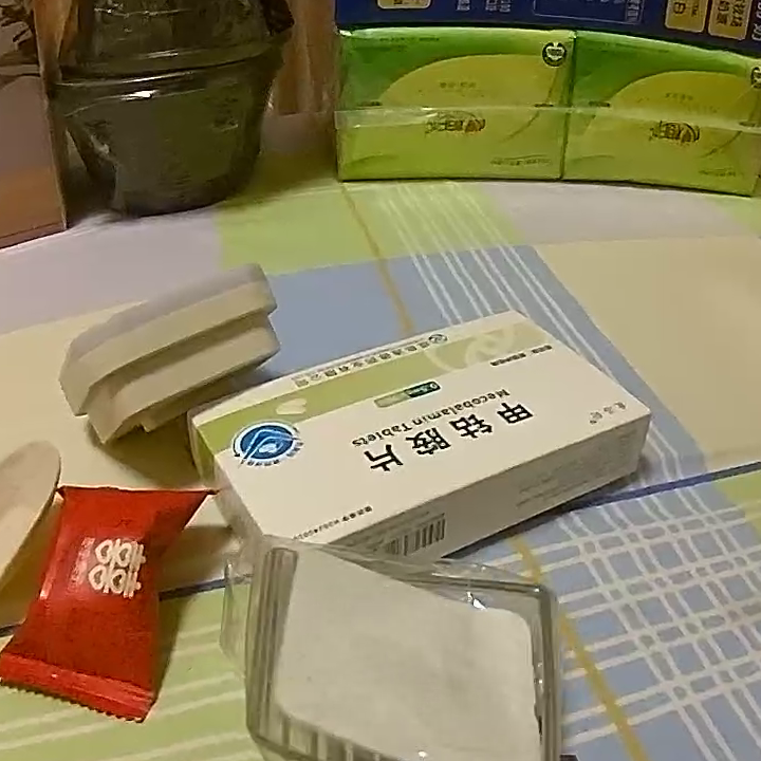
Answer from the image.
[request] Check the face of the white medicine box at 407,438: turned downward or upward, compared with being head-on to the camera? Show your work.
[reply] Normal (right, down, forward): (0.00, -0.82, -0.58)
Result: Upward.
